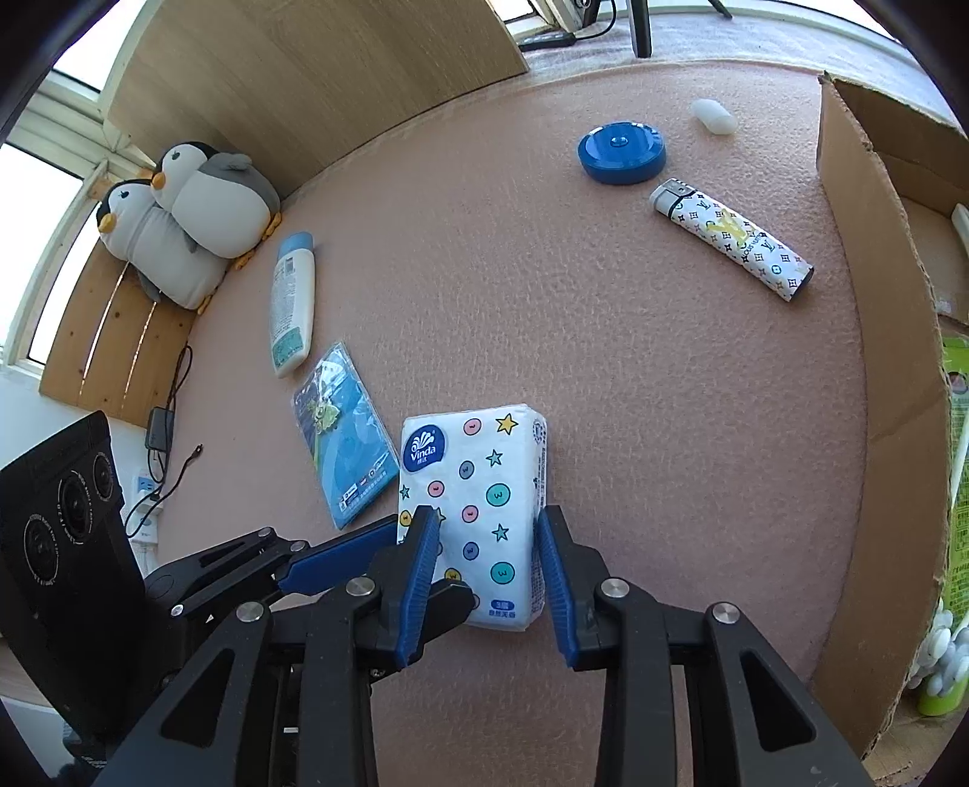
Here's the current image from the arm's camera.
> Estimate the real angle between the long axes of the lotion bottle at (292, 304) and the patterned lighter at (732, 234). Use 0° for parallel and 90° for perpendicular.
21°
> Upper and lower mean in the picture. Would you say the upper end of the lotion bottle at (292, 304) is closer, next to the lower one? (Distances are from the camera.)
No
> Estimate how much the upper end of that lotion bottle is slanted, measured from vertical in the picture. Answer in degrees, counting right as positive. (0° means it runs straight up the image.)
3
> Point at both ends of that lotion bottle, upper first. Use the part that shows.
(298, 231) and (291, 377)
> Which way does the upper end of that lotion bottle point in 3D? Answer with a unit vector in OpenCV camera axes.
(-0.24, -0.89, 0.38)
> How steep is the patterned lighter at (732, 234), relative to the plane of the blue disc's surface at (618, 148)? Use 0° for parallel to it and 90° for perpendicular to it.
2°
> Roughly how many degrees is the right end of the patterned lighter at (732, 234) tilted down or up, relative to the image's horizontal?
Down by 35°
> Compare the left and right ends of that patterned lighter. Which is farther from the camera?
The left end
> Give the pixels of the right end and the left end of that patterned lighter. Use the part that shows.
(802, 291) and (654, 187)
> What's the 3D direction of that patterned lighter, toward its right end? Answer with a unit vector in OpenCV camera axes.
(0.50, 0.69, -0.52)
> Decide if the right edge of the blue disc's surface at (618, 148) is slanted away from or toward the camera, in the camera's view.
Toward the camera
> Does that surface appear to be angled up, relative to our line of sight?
Yes
